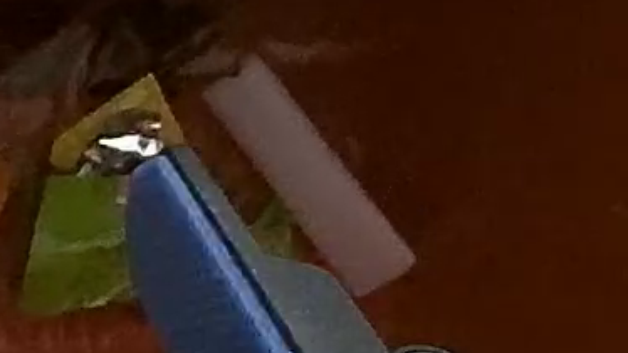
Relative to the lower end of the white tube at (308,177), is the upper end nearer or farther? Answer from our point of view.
Nearer

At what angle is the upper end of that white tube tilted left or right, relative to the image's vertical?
Left by 39°

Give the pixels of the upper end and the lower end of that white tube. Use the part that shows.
(220,71) and (393,284)

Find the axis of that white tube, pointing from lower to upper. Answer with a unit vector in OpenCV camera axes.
(-0.64, -0.75, -0.19)

